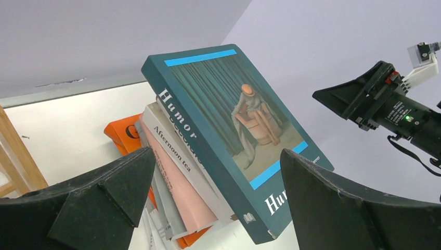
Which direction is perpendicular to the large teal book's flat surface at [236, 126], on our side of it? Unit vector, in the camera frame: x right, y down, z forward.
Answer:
(0.41, -0.51, -0.76)
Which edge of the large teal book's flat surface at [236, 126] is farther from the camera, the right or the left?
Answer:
right
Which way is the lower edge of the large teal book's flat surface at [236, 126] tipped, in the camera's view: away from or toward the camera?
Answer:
toward
